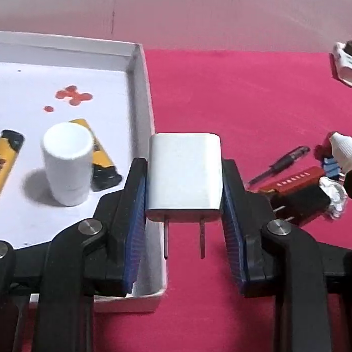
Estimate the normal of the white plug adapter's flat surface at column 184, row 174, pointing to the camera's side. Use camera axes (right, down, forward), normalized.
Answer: (-0.04, -0.36, -0.93)
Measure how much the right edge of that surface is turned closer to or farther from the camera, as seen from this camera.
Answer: closer to the camera by 1 degree
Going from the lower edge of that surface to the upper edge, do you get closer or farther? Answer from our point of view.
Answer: farther
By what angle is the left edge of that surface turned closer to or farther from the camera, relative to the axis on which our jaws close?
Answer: farther from the camera by 2 degrees
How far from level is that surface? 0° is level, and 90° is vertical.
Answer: 23 degrees
